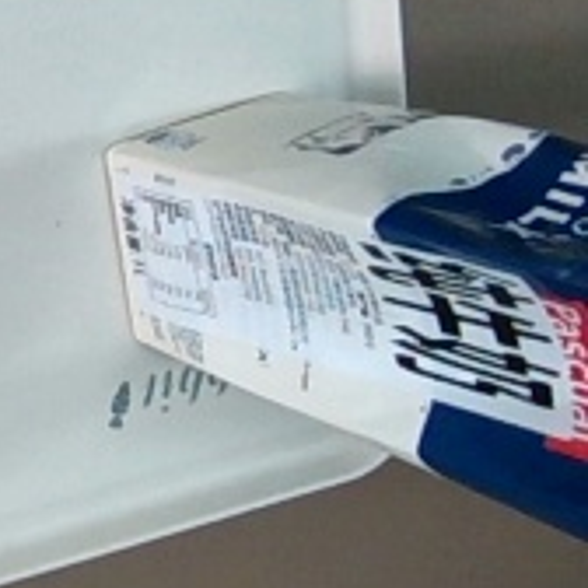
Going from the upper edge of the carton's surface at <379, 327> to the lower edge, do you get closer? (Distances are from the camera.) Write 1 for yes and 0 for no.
0
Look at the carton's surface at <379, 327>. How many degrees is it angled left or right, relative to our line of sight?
43 degrees left
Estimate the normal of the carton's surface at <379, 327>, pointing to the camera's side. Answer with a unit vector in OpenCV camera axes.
x=-0.70, y=0.22, z=-0.68
